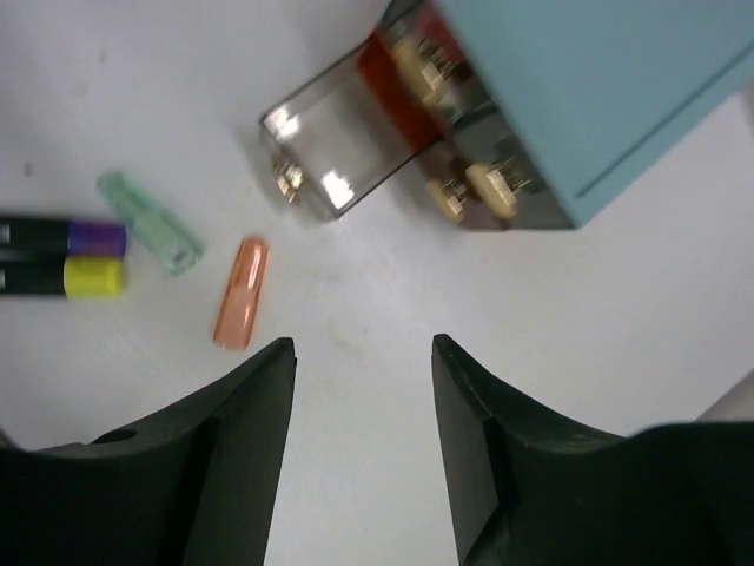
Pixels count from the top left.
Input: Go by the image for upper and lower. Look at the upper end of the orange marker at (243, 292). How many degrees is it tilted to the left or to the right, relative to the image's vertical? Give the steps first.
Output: Ends: upper (258, 237); lower (228, 349)
Result: 15° to the right
